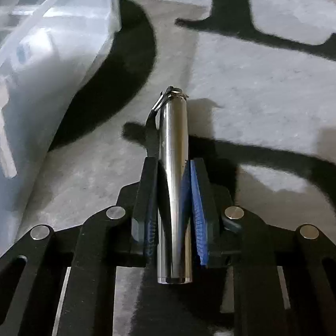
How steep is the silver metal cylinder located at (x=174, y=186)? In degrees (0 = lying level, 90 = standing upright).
4°
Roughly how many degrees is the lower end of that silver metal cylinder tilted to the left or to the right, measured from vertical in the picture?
Right by 1°
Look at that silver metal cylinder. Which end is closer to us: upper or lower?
Lower
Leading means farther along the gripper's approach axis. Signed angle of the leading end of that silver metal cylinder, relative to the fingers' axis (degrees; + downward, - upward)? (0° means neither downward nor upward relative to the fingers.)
-44
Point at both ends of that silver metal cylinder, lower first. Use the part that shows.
(x=175, y=283) and (x=173, y=87)
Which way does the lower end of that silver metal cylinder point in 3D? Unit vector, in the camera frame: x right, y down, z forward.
x=0.00, y=0.96, z=-0.29
